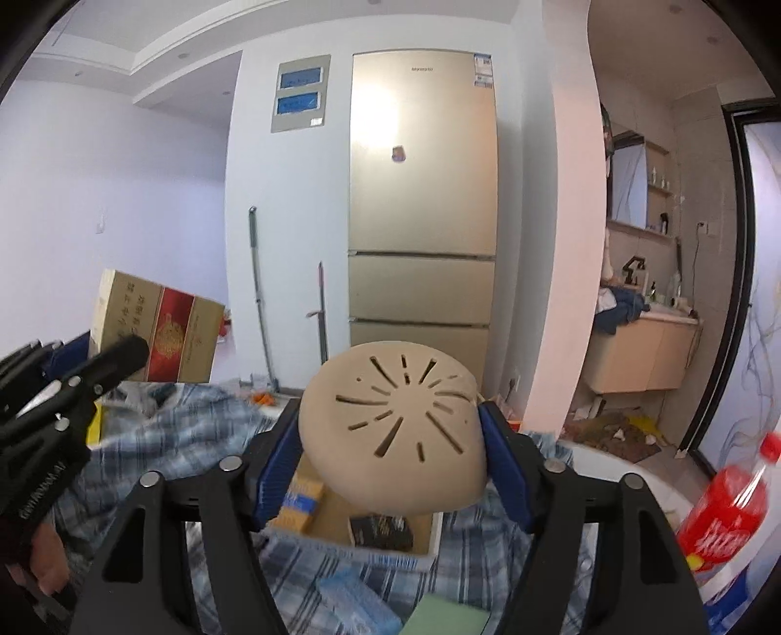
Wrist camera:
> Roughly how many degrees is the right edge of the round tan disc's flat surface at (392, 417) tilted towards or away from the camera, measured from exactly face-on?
5° away from the camera
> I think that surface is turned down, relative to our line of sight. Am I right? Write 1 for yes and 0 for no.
0
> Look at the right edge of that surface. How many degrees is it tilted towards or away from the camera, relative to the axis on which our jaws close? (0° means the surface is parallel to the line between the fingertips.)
4° away from the camera
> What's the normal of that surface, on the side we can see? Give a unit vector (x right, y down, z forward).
x=0.07, y=-0.82, z=-0.56
